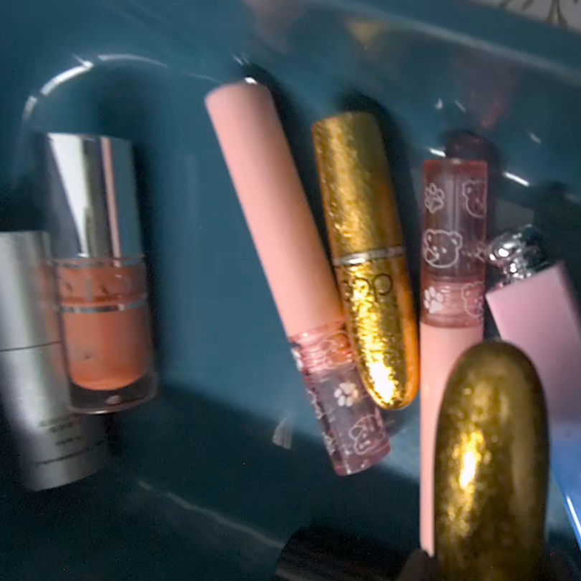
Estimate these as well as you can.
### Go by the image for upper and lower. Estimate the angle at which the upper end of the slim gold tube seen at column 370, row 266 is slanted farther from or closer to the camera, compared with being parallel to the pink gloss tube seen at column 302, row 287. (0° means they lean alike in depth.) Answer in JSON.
{"direction": "none", "degrees": 0}

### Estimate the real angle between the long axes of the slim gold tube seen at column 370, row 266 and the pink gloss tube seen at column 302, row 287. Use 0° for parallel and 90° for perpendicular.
6°

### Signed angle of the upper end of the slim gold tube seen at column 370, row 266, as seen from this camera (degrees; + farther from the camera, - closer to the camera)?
1

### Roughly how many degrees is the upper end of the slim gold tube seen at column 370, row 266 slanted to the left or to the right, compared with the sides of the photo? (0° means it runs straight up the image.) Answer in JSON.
{"direction": "left", "degrees": 12}

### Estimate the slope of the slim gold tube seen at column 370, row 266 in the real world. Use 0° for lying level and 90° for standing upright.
2°

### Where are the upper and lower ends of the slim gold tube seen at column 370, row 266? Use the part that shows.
column 339, row 113 and column 400, row 408

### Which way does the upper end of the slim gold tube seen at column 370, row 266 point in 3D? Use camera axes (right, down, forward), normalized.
x=-0.21, y=-0.98, z=0.01

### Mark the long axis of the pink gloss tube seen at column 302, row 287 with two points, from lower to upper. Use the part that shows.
column 362, row 470 and column 235, row 83

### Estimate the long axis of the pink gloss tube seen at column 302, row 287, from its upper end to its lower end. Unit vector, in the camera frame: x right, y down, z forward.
x=0.31, y=0.95, z=-0.02

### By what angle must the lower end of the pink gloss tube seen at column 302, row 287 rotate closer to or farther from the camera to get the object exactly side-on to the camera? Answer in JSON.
{"turn": "farther", "degrees": 1}

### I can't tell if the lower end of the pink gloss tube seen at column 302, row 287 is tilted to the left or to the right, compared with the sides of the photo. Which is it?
Right

